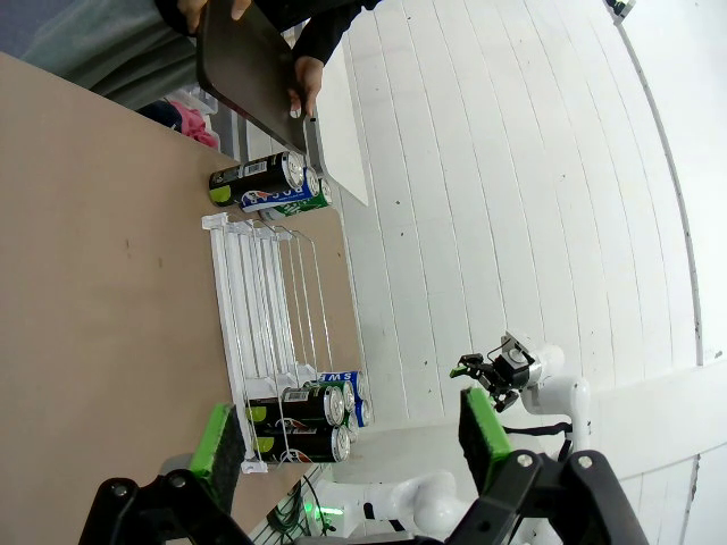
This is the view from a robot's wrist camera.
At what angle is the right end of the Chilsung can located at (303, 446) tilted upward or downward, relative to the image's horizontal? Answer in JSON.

{"direction": "up", "degrees": 4}

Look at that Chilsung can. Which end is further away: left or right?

the left end

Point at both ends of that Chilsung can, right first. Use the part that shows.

(349, 442) and (256, 449)

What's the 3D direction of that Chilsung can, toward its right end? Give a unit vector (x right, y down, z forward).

x=0.96, y=-0.21, z=-0.19

